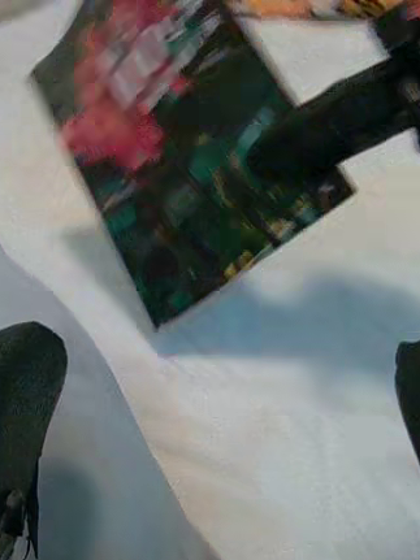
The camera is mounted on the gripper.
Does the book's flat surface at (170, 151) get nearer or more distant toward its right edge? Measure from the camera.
Nearer.

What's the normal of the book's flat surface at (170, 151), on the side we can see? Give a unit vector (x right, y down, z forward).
[-0.58, 0.17, -0.80]

